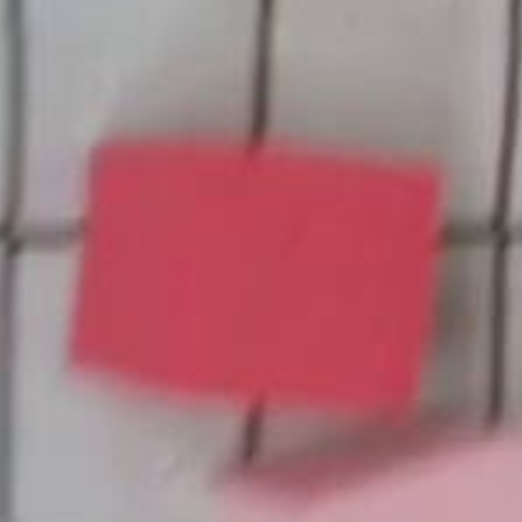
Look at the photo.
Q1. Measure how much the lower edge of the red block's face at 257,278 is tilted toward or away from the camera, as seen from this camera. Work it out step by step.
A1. Normal (right, down, forward): [0.45, 0.04, -0.89]
Result: Away by 3 degrees

